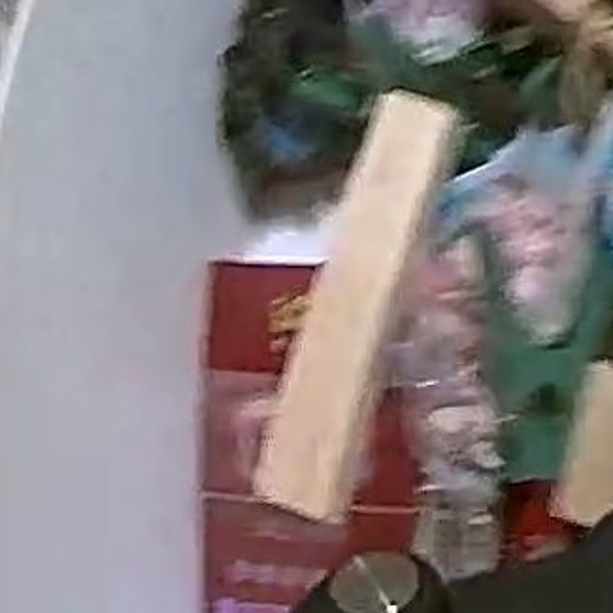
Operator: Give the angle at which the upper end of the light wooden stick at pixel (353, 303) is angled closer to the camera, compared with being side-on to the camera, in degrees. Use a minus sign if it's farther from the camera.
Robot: -8
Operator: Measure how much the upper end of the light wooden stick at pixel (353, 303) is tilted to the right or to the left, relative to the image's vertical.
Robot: to the right by 17 degrees
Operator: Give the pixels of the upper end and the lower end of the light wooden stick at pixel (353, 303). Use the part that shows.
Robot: (424, 96) and (296, 513)
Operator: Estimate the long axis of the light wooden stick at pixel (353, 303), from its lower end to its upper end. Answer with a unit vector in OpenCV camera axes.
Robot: x=0.34, y=-0.93, z=0.12
